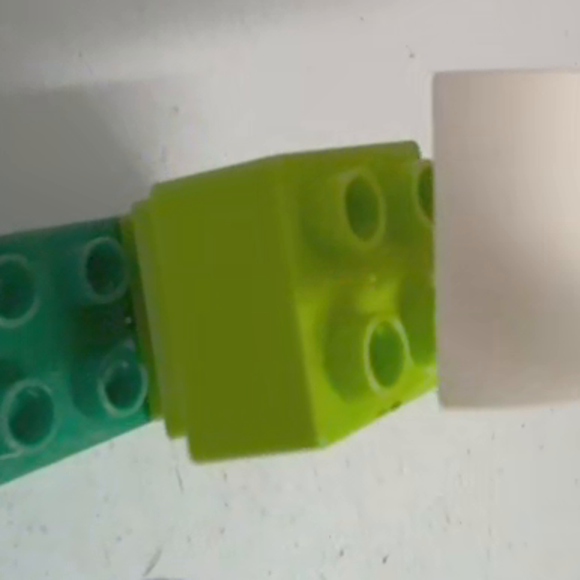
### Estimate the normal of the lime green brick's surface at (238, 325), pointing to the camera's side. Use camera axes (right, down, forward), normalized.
x=-0.61, y=0.21, z=-0.76

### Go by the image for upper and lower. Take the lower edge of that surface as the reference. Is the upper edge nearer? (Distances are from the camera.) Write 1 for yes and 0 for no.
1

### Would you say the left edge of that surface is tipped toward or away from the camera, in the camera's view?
Away from the camera

